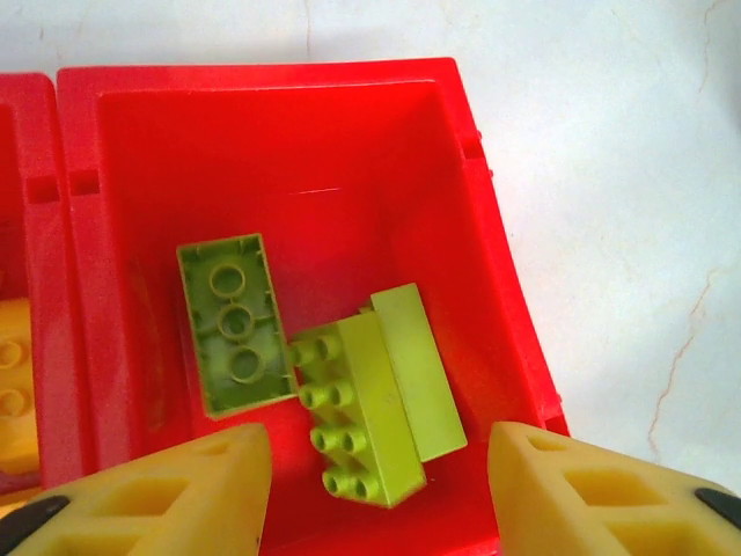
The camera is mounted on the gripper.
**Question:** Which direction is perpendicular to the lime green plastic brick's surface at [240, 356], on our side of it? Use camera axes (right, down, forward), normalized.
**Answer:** x=0.22, y=-0.19, z=-0.96

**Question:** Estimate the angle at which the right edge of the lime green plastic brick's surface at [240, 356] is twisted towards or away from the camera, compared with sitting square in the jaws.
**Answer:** 14 degrees away from the camera.

